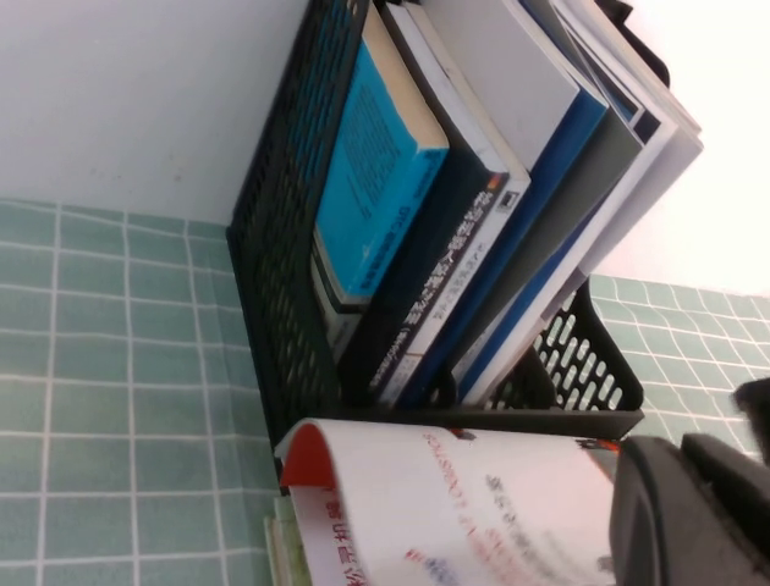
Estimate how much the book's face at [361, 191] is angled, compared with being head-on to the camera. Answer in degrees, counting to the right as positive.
-65

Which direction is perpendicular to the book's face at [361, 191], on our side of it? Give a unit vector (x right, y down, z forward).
x=-0.89, y=-0.04, z=-0.46

